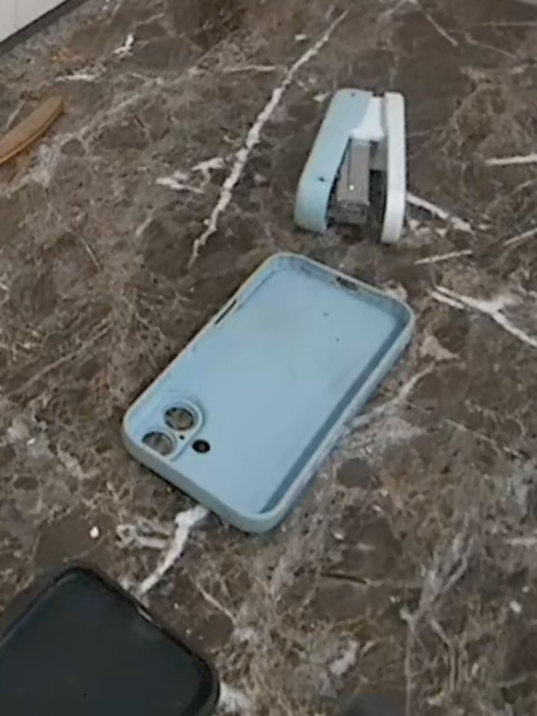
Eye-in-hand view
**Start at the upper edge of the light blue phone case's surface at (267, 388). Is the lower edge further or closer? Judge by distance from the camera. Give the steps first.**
Normal (right, down, forward): (0.11, -0.69, -0.72)
Result: Closer

